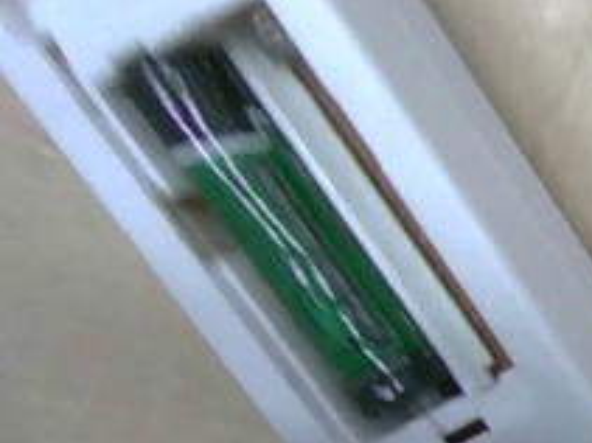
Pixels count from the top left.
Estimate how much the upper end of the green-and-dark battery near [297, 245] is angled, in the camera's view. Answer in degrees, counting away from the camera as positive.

12

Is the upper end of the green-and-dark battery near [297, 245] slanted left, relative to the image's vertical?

yes

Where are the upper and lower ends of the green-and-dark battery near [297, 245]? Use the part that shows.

[156, 54] and [419, 412]

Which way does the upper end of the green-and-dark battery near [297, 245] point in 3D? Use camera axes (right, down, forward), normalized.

x=-0.48, y=-0.85, z=0.21

